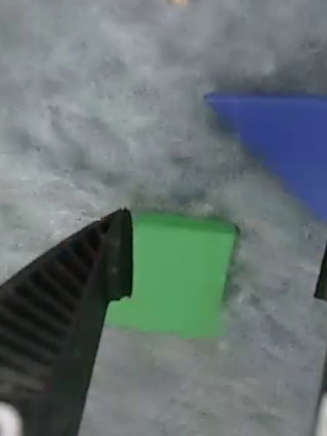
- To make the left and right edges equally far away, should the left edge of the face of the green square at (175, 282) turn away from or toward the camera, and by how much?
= 0°.
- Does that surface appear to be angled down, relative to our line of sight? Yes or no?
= Yes.
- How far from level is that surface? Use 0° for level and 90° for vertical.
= 4°.
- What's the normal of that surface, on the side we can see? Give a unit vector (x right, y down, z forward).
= x=-0.02, y=0.51, z=-0.86
